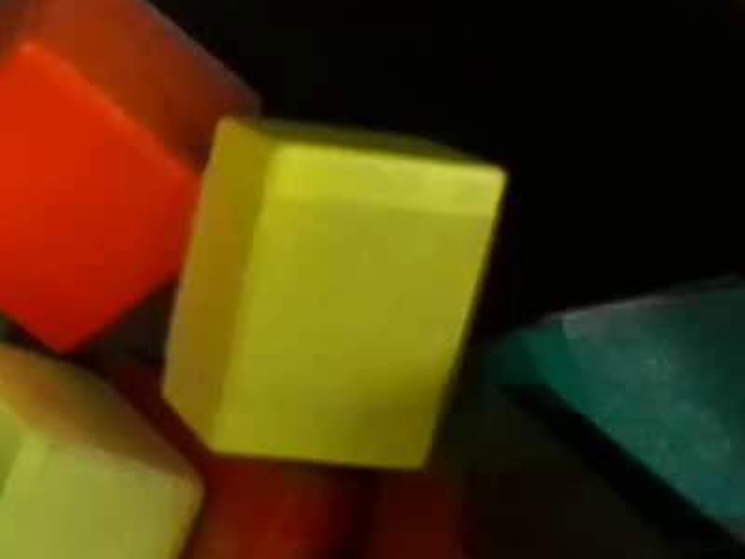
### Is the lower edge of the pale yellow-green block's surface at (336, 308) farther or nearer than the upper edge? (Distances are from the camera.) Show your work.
Normal (right, down, forward): (0.32, 0.27, -0.91)
Result: farther

